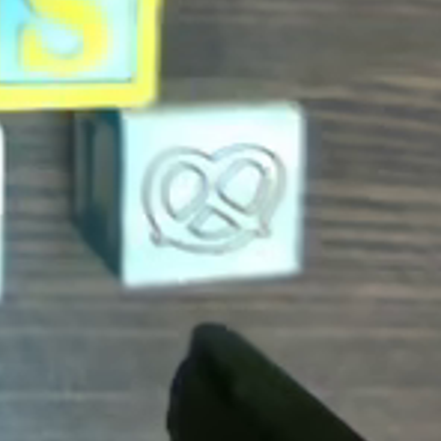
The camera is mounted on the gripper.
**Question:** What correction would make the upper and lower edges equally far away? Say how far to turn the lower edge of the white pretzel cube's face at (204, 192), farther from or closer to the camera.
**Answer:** Turn it 16° closer to the camera

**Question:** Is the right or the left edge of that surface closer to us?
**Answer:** The left edge

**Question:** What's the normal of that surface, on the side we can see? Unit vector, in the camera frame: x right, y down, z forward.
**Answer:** x=0.39, y=0.28, z=-0.88

